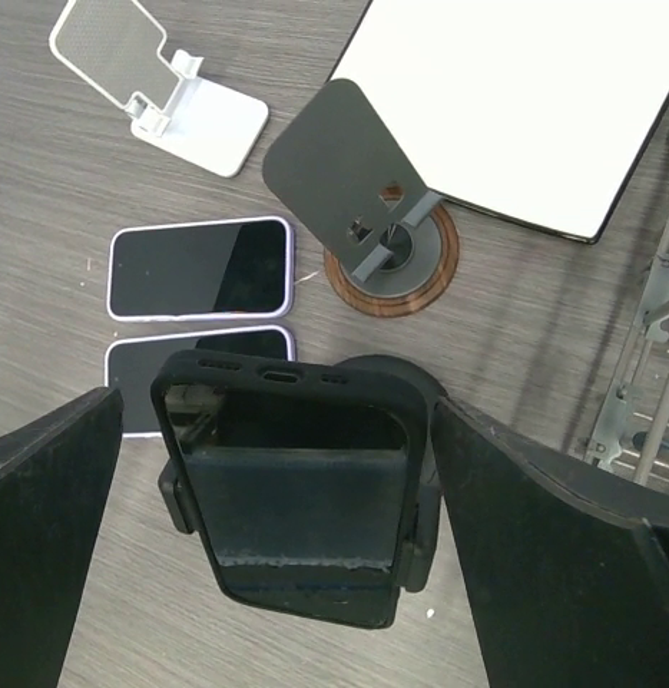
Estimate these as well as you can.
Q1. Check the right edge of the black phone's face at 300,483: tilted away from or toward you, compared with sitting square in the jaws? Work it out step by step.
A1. Normal (right, down, forward): x=-0.11, y=0.63, z=-0.77
Line between the fingertips: x=1.00, y=0.01, z=0.09
Result: Toward me.

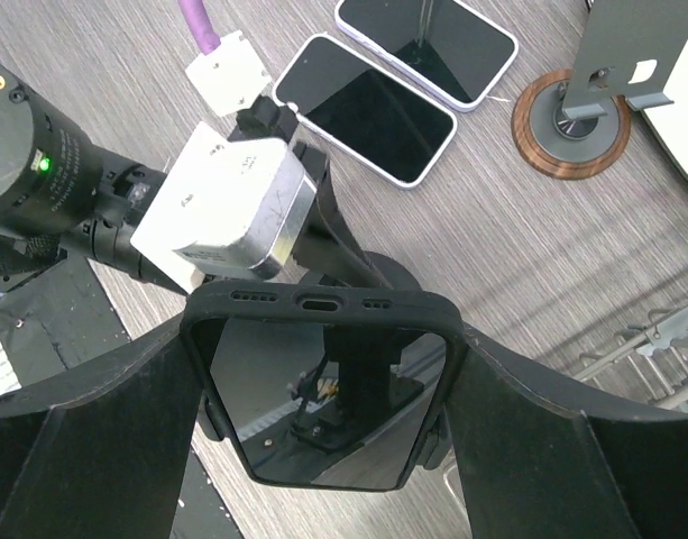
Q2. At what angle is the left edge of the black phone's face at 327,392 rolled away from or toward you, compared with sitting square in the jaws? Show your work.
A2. Normal (right, down, forward): x=-0.02, y=0.66, z=-0.75
Line between the fingertips: x=1.00, y=0.01, z=0.03
Result: 3° away from me.

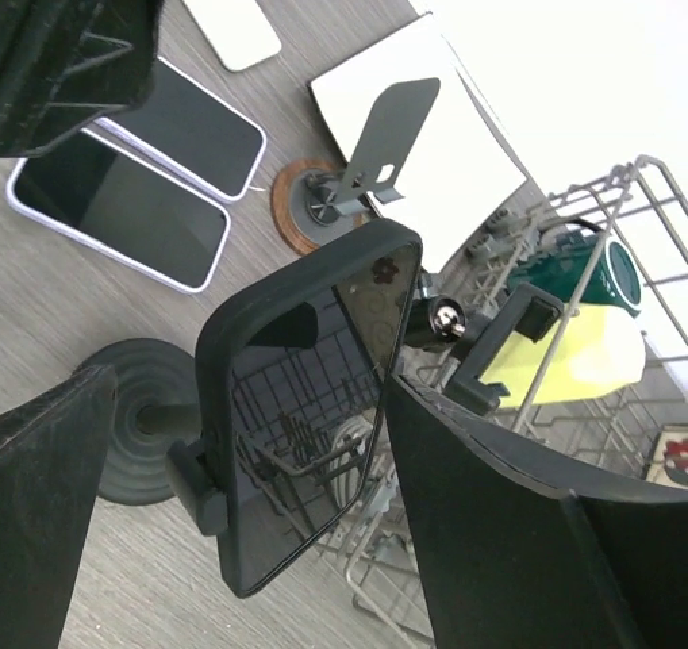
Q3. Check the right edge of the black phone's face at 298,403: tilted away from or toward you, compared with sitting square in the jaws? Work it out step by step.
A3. Normal (right, down, forward): x=0.72, y=0.51, z=-0.47
Line between the fingertips: x=0.99, y=0.01, z=0.16
Result: Away from me.

